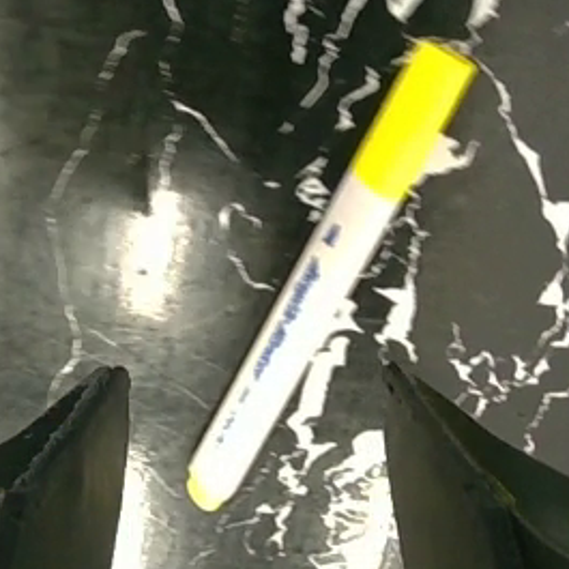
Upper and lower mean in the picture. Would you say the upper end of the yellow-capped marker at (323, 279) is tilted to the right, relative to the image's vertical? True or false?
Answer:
true
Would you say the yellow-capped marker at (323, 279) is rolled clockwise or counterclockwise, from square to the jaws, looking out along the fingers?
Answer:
CW
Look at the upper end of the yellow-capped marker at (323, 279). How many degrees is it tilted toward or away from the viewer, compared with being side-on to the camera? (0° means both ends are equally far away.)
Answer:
26 degrees toward
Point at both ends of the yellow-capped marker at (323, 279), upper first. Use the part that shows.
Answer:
(451, 49) and (196, 505)
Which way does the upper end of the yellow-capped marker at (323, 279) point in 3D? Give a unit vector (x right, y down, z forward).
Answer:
(0.43, -0.80, -0.42)
